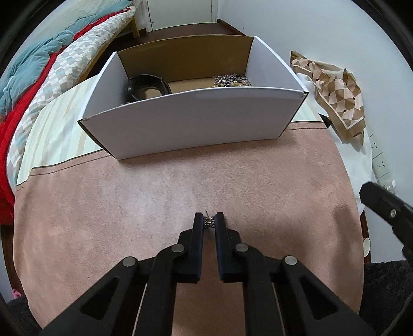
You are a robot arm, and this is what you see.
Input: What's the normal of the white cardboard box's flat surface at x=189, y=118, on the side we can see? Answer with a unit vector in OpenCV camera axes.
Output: x=0.16, y=0.91, z=-0.37
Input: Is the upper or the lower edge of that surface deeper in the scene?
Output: the lower edge
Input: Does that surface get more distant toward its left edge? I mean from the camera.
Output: no
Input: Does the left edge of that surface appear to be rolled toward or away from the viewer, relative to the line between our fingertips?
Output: toward the viewer
